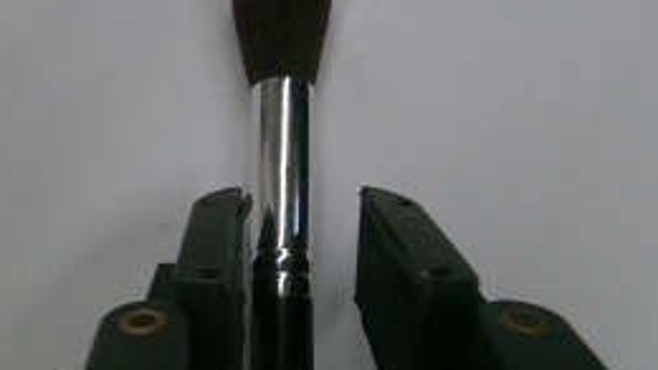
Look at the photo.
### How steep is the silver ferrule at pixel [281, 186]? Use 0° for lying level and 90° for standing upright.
1°

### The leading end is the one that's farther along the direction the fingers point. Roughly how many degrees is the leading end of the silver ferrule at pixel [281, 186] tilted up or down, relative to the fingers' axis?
up by 53°

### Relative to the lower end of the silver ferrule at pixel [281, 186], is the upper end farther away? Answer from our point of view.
yes

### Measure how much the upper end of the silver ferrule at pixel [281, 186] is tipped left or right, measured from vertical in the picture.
0°

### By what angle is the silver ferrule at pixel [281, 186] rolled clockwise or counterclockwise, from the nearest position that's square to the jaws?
clockwise by 1°

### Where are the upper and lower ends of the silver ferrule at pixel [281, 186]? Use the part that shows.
[281, 77] and [281, 295]

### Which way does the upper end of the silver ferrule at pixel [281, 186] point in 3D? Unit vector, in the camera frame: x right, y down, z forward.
[-0.03, -0.93, 0.35]

